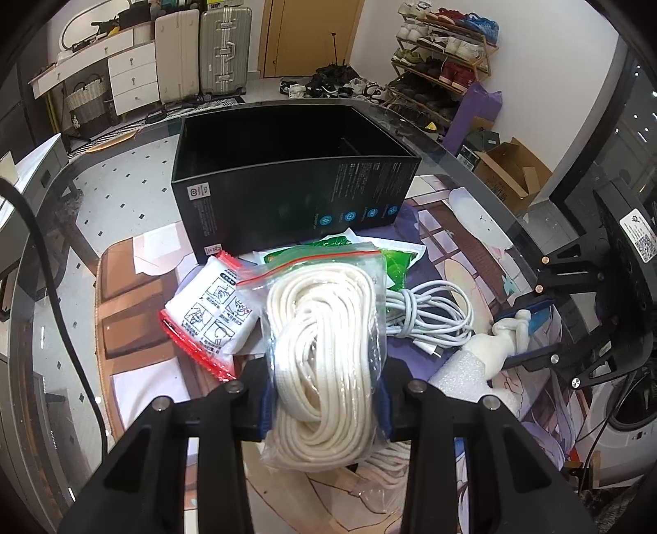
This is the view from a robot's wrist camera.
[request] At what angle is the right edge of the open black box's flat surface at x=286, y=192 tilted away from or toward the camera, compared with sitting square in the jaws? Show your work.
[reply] Normal (right, down, forward): (0.39, 0.77, -0.51)
Line between the fingertips: (1.00, 0.01, 0.02)
Result: 23° away from the camera.
